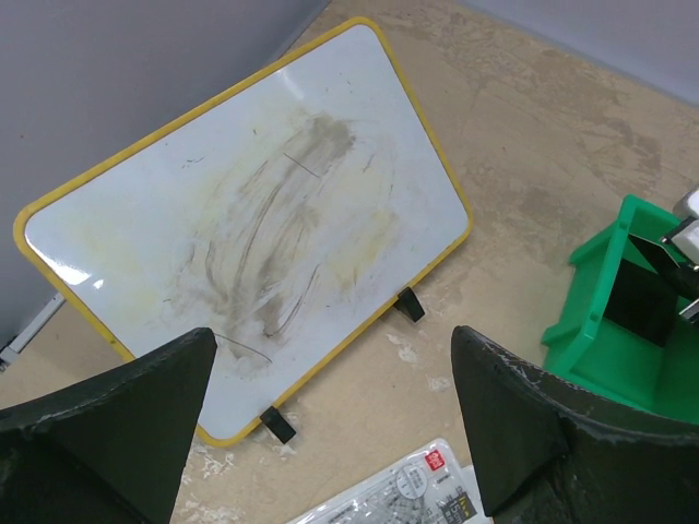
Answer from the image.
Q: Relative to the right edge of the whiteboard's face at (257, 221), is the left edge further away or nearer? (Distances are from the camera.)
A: Nearer.
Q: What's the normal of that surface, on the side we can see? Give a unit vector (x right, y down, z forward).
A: [0.44, 0.09, -0.89]
